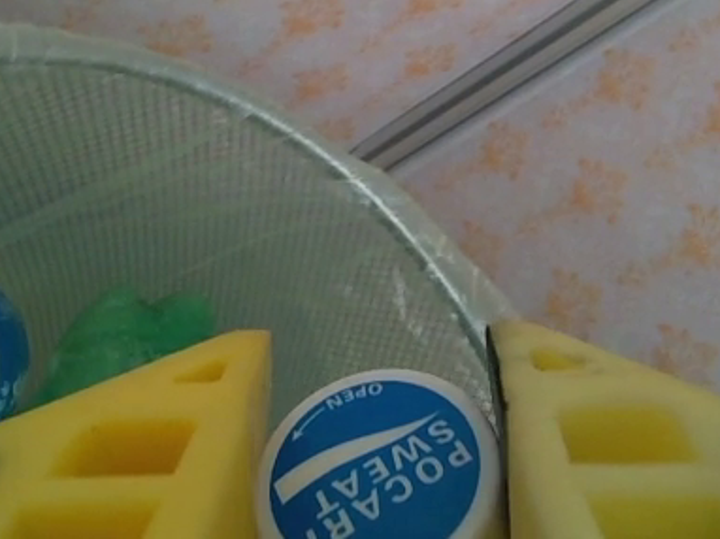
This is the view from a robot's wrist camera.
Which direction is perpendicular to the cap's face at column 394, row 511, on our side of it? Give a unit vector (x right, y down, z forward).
x=-0.21, y=-0.54, z=-0.82
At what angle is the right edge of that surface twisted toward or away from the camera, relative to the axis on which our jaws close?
Toward by 9 deg
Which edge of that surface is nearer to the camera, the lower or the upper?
Lower
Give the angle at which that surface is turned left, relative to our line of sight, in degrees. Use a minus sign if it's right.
11
